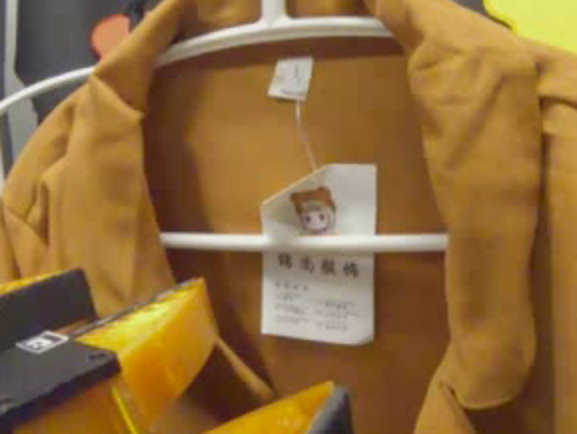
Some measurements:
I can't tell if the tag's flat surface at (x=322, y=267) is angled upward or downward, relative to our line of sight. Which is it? downward
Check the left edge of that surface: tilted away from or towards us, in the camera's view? away from us
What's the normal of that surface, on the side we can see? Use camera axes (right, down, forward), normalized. (-0.43, 0.22, -0.88)
